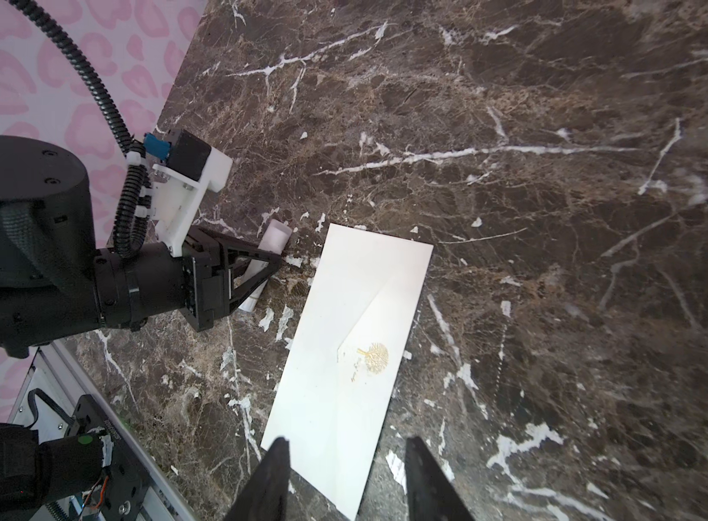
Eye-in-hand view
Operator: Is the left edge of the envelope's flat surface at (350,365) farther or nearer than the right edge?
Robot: Farther
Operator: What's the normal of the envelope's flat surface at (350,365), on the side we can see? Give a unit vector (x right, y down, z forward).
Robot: x=-0.41, y=-0.25, z=-0.88
